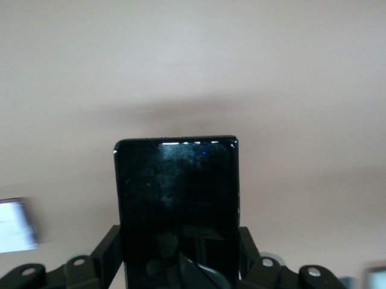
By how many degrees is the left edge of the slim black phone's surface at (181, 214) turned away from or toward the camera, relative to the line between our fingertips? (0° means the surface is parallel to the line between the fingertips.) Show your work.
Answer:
Normal (right, down, forward): (-0.11, 0.12, -0.99)
Line between the fingertips: (1.00, -0.02, -0.01)
Result: away by 6°
